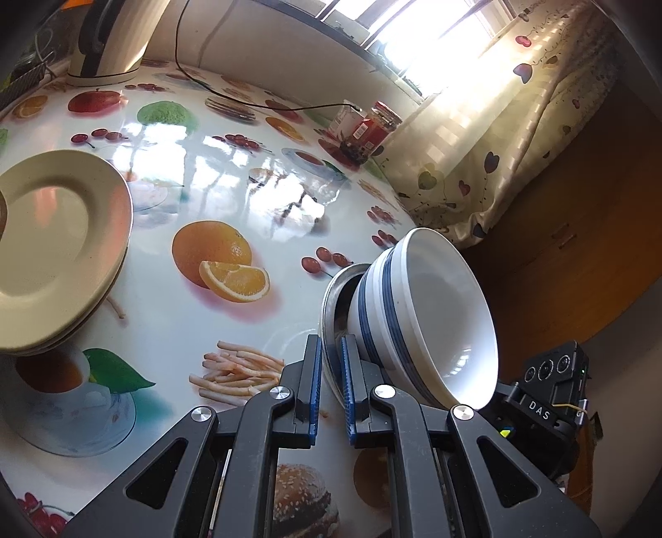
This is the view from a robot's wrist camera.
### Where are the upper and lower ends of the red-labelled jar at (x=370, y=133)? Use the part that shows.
(x=391, y=109) and (x=350, y=159)

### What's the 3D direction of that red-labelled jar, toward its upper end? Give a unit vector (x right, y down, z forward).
x=0.55, y=-0.57, z=-0.61

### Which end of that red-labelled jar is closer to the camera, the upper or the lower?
The upper end

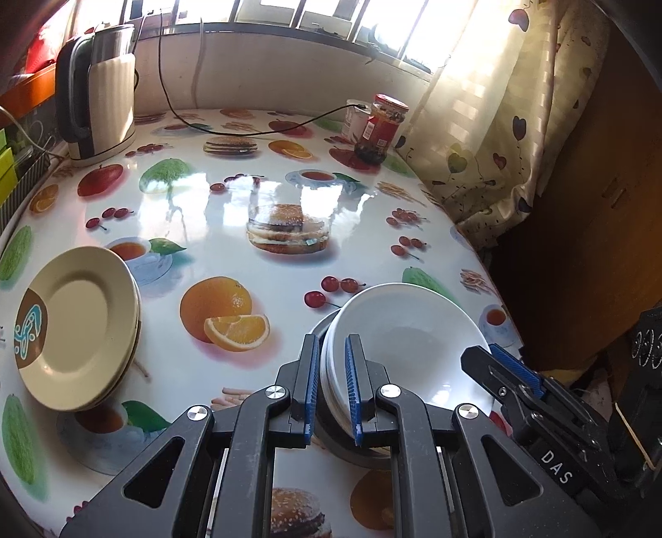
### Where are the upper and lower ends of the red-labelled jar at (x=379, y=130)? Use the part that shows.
(x=393, y=98) and (x=365, y=162)

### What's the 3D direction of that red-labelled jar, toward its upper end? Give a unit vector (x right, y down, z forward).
x=0.28, y=-0.63, z=-0.73

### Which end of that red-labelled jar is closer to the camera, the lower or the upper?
The upper end

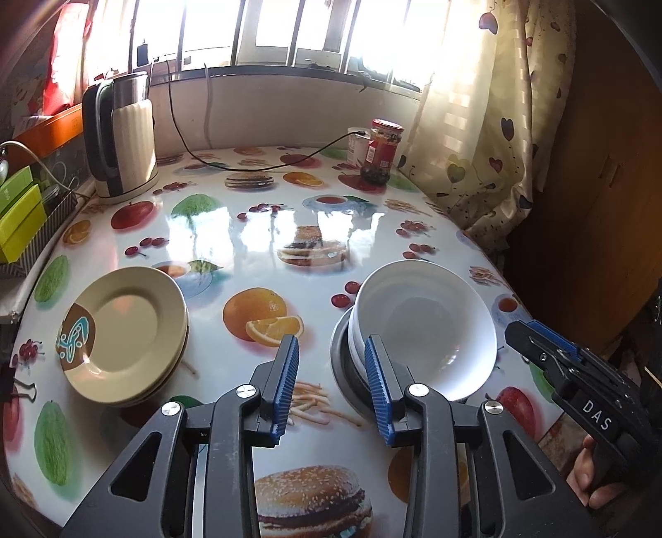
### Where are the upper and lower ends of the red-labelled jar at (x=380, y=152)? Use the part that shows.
(x=389, y=121) and (x=372, y=184)

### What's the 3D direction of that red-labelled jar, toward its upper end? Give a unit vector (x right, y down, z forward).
x=0.16, y=-0.72, z=-0.67

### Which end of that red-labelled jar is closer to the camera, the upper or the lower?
The upper end

